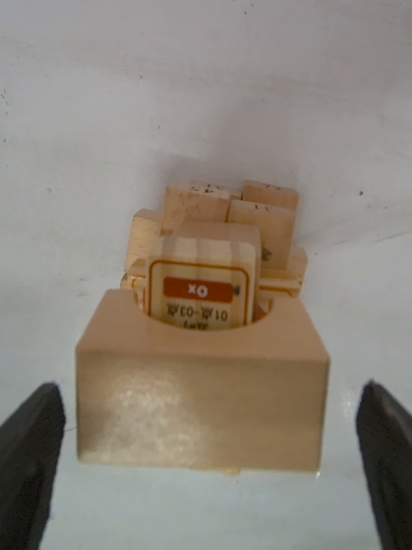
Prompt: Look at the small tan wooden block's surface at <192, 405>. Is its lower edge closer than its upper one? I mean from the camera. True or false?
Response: False

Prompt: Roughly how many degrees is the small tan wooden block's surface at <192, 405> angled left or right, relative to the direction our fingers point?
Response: 3 degrees left

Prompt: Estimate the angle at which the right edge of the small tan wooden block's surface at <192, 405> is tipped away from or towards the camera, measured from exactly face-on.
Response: 5 degrees towards the camera

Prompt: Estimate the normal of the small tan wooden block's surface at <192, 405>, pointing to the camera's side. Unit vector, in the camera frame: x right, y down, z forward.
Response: x=-0.05, y=0.30, z=-0.95

